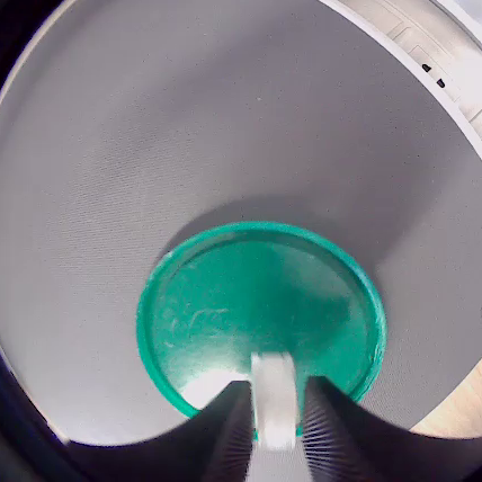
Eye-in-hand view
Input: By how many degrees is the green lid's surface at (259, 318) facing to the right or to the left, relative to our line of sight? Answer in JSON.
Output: {"direction": "left", "degrees": 2}
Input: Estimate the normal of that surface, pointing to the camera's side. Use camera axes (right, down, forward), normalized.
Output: [-0.09, 0.07, -0.99]
